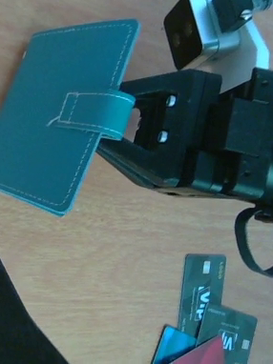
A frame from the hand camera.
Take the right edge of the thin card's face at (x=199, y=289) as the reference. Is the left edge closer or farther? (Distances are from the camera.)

Closer

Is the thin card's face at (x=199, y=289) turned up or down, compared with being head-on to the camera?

Down

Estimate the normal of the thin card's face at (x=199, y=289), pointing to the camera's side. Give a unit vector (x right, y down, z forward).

x=0.73, y=0.11, z=-0.67

